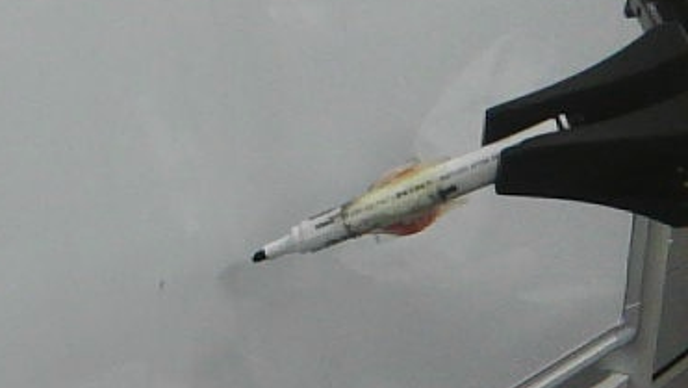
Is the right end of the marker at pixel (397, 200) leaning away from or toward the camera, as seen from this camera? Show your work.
Ends: right (560, 131); left (253, 261)
Axis, left to right (right, down, forward): x=0.89, y=-0.39, z=-0.23
Result: toward
